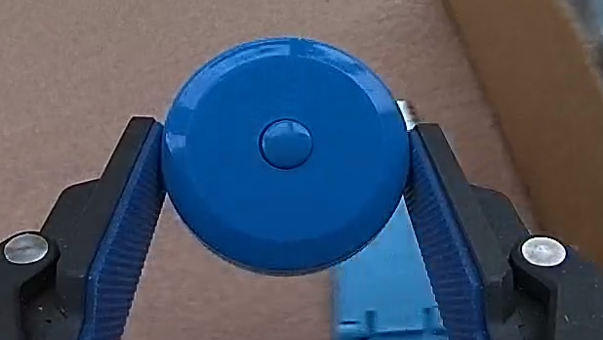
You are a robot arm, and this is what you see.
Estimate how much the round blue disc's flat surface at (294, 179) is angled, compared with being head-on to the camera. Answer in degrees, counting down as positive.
-2

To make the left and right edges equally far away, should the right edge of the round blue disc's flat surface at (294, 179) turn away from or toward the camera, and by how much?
turn it 1° toward the camera

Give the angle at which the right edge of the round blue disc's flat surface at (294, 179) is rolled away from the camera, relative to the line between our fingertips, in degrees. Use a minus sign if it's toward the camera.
0

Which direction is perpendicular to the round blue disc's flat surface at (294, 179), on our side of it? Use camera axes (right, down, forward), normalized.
x=0.04, y=-0.05, z=-1.00

